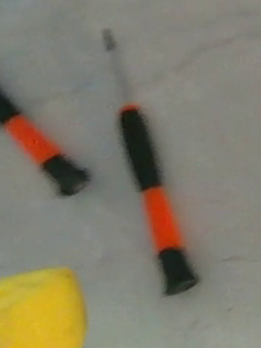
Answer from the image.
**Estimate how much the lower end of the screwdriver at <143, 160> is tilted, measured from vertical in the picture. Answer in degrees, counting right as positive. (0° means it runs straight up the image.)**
16

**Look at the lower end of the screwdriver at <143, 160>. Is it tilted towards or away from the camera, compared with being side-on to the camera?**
towards the camera

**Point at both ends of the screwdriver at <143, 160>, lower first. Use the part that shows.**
<181, 292> and <107, 29>

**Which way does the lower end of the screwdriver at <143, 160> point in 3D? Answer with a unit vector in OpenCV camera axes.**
[0.24, 0.86, -0.45]

